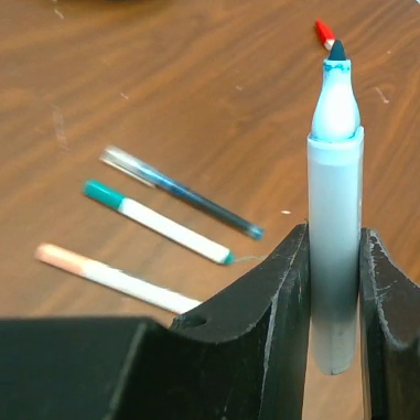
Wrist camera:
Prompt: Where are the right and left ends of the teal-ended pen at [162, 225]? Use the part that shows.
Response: [232, 261] and [84, 184]

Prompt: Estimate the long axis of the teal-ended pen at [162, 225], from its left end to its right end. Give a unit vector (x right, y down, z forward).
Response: x=0.87, y=0.50, z=-0.01

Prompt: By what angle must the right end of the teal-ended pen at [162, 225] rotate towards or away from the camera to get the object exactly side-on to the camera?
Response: Turn it 5 degrees away from the camera

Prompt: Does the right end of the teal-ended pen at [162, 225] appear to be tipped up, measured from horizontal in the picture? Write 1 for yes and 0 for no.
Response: 0

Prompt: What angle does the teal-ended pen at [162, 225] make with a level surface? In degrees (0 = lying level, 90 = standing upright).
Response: 1 degree

